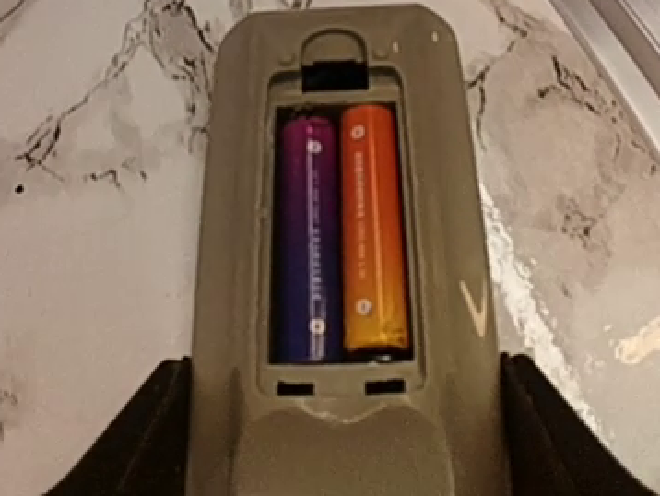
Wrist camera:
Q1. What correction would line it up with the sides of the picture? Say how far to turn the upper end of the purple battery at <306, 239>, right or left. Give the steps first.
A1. Ends: upper <305, 117>; lower <307, 362>
Result: 0 degrees

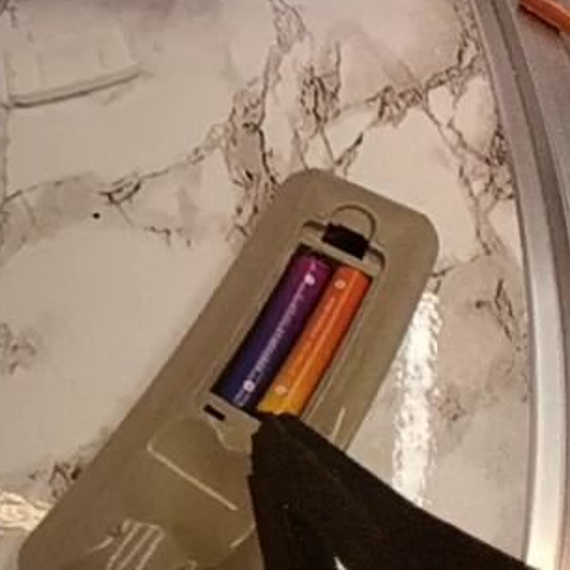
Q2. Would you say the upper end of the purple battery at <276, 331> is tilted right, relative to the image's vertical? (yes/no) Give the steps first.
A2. Ends: upper <317, 257>; lower <231, 404>
Result: yes

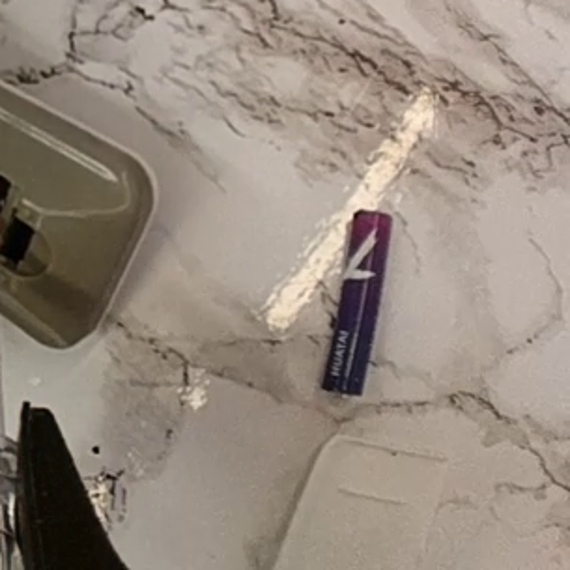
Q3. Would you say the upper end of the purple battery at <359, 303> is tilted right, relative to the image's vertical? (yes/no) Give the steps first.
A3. Ends: upper <374, 211>; lower <339, 393>
Result: yes

